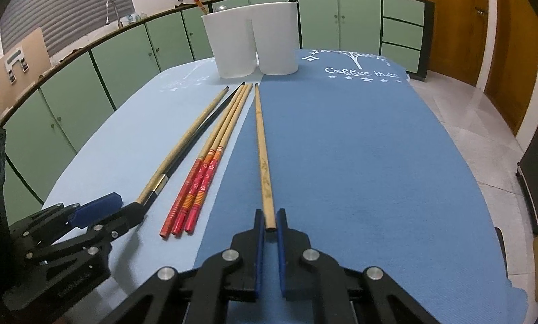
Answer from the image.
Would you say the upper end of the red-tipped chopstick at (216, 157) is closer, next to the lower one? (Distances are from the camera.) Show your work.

Ends: upper (252, 84); lower (186, 233)
Axis, lower to upper (right, down, forward): [0.14, -0.71, 0.70]
Result: nope

